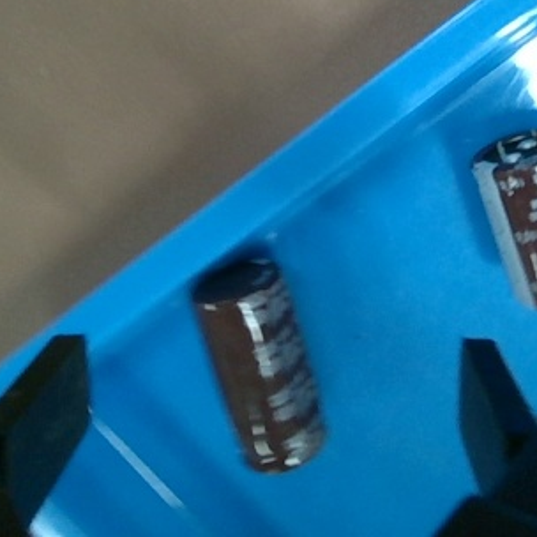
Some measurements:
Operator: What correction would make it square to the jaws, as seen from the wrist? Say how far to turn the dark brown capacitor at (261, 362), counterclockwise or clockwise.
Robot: Turn it CW by 15 degrees.
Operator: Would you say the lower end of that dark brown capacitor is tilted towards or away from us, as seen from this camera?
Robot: Away.
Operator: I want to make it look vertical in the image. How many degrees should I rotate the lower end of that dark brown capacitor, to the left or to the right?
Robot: Turn it left by 18 degrees.
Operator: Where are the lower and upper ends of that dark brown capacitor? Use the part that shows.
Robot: (296, 467) and (230, 265)
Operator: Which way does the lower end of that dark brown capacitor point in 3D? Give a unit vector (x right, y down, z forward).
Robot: x=0.29, y=0.89, z=0.34
